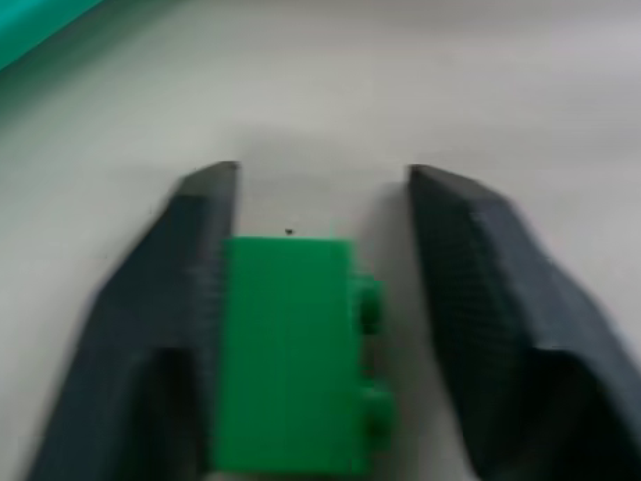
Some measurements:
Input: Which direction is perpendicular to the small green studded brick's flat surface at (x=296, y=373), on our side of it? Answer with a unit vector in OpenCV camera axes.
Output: [0.10, -0.51, -0.86]
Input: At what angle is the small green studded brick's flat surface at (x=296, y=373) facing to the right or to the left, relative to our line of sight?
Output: Right by 4°.
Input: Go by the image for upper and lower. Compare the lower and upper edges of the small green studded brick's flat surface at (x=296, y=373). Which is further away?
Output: Upper.
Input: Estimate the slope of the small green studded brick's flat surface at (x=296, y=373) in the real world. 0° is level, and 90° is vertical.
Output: 8°.
